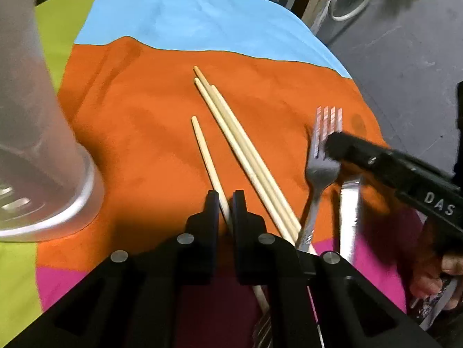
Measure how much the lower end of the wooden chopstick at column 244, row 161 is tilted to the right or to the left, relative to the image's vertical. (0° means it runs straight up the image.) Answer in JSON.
{"direction": "right", "degrees": 30}
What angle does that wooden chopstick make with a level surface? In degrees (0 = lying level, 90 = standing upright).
1°
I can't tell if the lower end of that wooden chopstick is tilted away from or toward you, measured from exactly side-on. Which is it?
Toward
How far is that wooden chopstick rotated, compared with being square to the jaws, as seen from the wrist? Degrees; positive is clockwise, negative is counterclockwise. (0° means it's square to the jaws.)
-34
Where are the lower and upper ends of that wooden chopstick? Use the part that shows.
column 291, row 245 and column 195, row 77
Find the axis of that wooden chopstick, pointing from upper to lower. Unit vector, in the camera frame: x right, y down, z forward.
(0.46, 0.85, -0.25)
